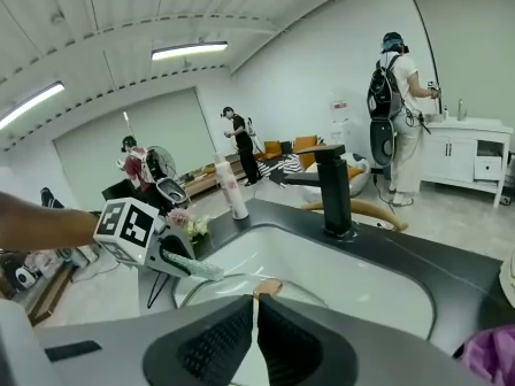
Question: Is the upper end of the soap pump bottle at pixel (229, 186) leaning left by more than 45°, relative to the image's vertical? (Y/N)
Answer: N

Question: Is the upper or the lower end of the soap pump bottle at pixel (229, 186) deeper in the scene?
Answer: the lower end

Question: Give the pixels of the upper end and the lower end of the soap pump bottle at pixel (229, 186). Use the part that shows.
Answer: (217, 153) and (242, 218)

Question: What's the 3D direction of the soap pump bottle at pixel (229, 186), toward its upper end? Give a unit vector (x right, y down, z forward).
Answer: [-0.31, -0.92, -0.24]

